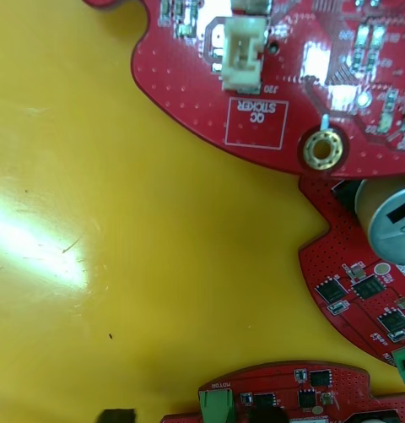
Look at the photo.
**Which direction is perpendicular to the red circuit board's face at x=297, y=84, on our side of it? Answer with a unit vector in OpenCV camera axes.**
(-0.16, 0.28, -0.95)

